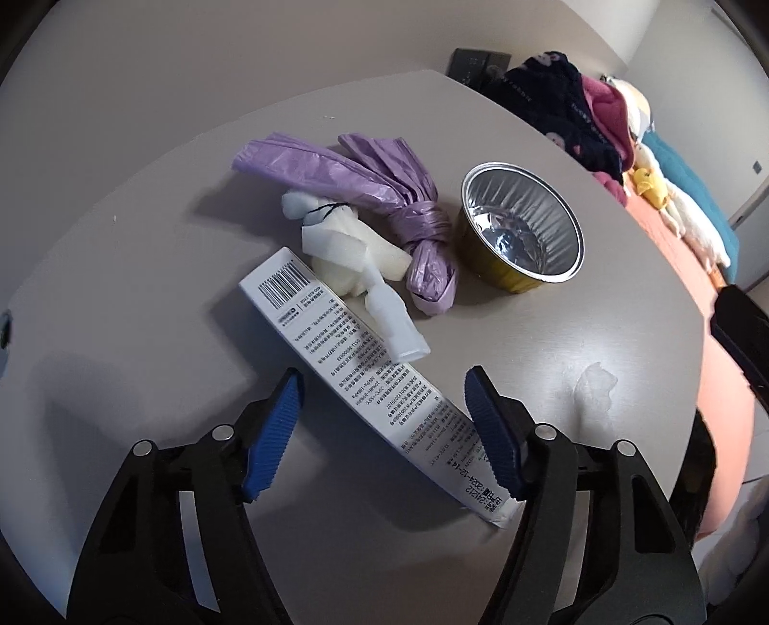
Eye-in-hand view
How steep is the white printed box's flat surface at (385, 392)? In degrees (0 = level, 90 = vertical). 2°
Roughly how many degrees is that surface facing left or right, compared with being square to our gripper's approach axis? Right by 9°
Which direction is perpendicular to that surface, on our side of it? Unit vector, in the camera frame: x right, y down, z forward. (0.14, -0.38, -0.92)
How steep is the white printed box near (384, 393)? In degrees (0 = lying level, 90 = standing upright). 1°
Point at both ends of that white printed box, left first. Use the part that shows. (262, 261) and (517, 512)
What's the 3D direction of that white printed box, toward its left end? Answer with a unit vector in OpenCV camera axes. (-0.70, -0.69, 0.18)
